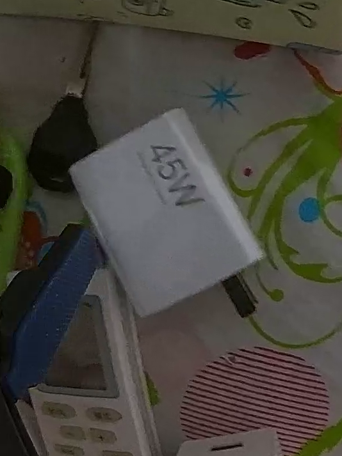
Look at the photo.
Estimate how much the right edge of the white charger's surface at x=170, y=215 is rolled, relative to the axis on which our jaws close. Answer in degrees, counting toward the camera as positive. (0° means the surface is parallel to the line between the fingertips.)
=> 6
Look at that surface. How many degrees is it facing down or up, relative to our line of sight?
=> down by 1°
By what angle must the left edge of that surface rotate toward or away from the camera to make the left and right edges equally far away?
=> turn it toward the camera by 14°
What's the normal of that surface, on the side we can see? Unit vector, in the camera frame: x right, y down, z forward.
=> [-0.24, 0.05, -0.97]
